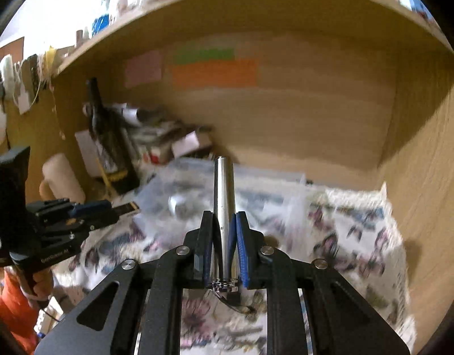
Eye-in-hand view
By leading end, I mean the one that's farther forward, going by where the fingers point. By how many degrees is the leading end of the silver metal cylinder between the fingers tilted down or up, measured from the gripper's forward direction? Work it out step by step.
Ends: upper (225, 157); lower (223, 292)
Axis, lower to upper (right, down, forward): [0.00, -0.79, 0.61]
Fingers: [-0.03, -0.27, 0.96]
Result: up by 37 deg

